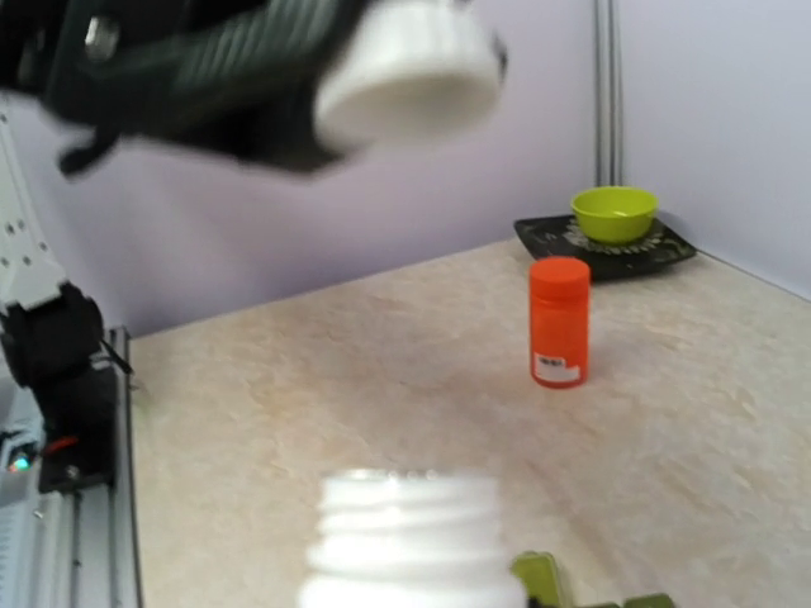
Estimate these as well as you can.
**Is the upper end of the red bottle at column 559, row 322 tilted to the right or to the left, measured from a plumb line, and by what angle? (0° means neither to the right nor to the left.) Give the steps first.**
Ends: upper column 557, row 257; lower column 559, row 388
Axis, lower to upper (right, down, forward): x=-0.11, y=-0.91, z=-0.40
Up: x=-0.11, y=-0.89, z=-0.44
Result: To the left by 1°.

